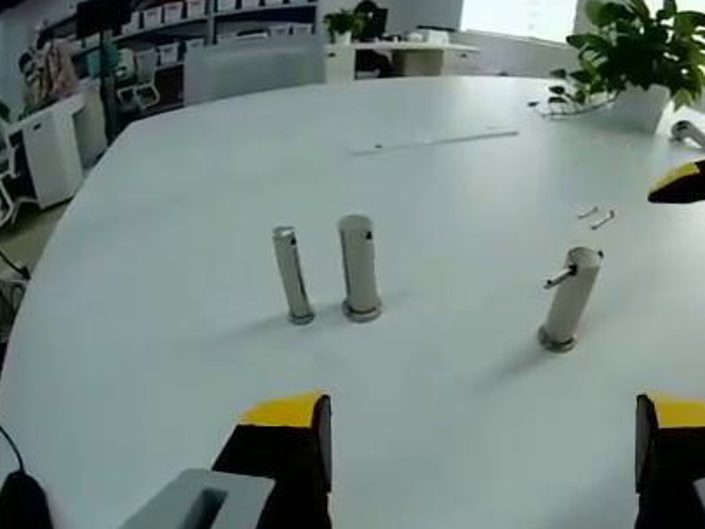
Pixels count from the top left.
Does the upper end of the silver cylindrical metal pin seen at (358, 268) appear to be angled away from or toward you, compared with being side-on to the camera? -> Toward me
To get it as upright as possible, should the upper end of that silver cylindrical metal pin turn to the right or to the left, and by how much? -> 0°
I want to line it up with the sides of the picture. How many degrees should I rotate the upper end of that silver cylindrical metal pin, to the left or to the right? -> Turn it 5° to the right
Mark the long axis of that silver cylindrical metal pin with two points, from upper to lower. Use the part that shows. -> (355, 214) and (364, 321)
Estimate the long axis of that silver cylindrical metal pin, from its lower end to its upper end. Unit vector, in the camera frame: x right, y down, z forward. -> (-0.07, -0.80, -0.59)
